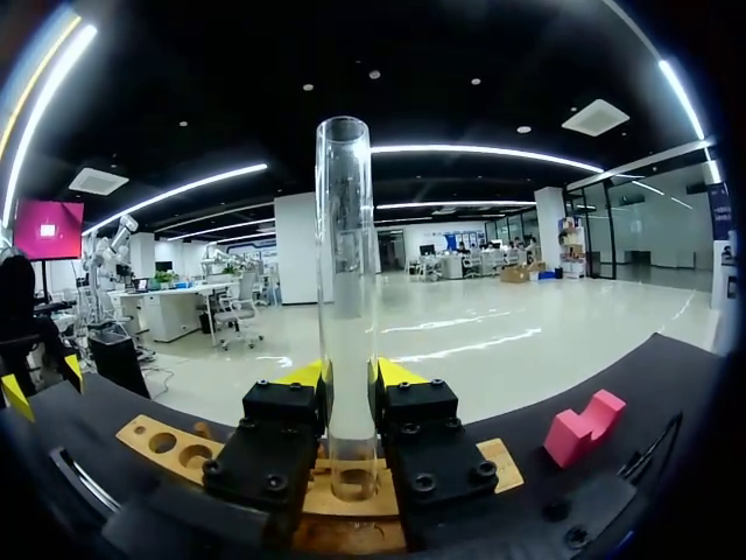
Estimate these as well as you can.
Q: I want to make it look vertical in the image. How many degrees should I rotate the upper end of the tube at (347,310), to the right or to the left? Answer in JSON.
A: {"turn": "right", "degrees": 2}
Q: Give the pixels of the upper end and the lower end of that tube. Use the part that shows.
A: (343,117) and (356,500)
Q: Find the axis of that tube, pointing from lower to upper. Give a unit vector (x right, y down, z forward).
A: [-0.03, -1.00, 0.01]
